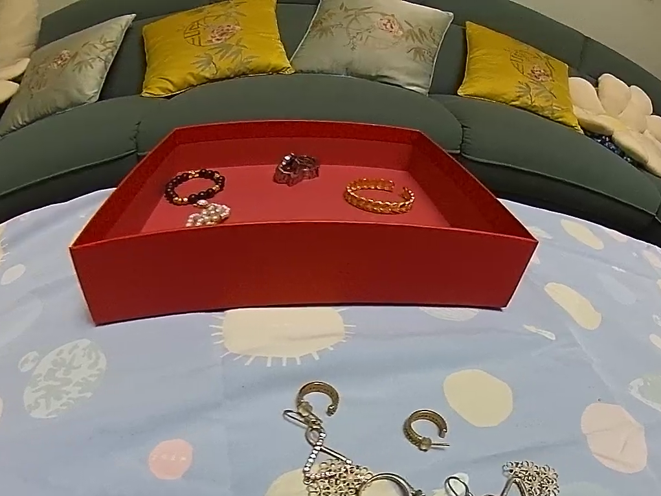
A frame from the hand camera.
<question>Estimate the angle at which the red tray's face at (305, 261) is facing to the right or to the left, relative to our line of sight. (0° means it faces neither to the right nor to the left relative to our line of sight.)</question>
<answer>Right by 5 deg</answer>
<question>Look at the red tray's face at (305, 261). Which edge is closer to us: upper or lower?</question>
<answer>Upper</answer>
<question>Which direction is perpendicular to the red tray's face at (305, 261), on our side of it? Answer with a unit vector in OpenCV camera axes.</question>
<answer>x=0.11, y=0.52, z=-0.85</answer>
